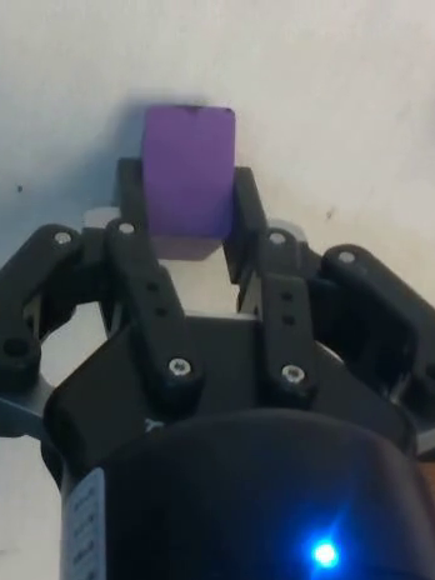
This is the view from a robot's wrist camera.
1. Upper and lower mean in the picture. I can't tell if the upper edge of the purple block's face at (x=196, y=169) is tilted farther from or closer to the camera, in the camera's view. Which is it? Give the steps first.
Normal (right, down, forward): (0.15, -0.21, -0.97)
Result: farther from the camera
